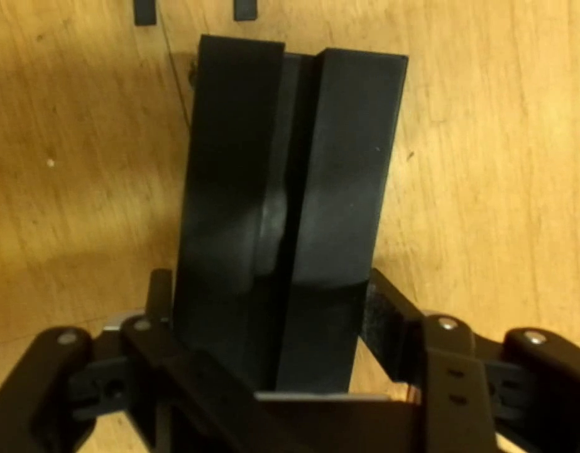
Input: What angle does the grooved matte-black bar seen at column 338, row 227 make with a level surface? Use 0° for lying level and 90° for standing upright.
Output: 0°.
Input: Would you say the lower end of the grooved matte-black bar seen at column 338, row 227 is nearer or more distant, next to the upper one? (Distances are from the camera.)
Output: More distant.
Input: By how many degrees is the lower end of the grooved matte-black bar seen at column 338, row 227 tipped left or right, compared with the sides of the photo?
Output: Left by 10°.
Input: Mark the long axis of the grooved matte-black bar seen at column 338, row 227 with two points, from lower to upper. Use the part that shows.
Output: column 309, row 397 and column 368, row 50
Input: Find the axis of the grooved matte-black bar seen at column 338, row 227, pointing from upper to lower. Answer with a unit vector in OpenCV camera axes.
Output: (-0.14, 0.97, 0.18)
